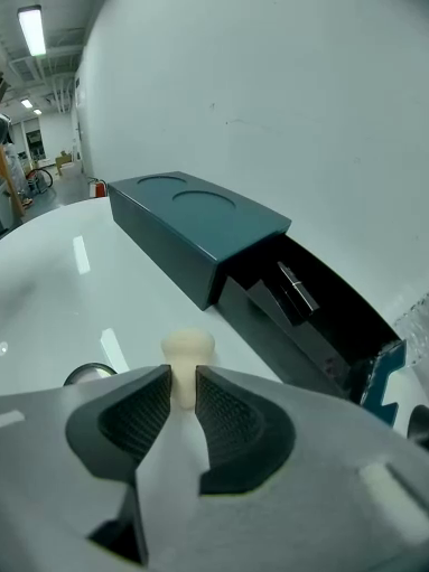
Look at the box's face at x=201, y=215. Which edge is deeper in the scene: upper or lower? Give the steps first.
Normal (right, down, forward): x=0.19, y=-0.64, z=-0.74
Result: Upper.
